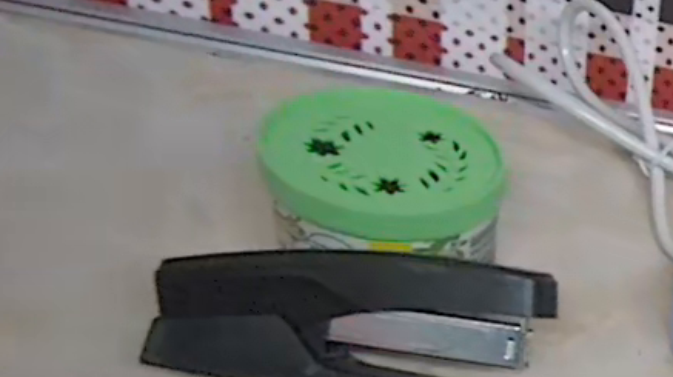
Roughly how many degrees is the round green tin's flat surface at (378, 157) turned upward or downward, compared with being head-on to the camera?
53° upward
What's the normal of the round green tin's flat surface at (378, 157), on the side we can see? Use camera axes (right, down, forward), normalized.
[-0.02, -0.78, -0.62]
